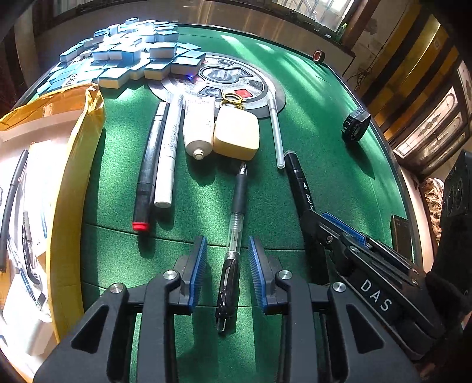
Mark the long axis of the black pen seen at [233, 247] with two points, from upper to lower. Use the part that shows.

[243, 162] and [221, 331]

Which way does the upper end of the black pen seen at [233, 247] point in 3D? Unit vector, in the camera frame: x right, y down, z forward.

(0.11, -0.83, 0.55)

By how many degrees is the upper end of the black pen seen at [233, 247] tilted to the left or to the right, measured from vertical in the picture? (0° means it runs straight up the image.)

Right by 7 degrees

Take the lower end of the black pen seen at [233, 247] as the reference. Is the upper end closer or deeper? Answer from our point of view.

Deeper

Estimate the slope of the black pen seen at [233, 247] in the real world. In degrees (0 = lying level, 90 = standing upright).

5 degrees

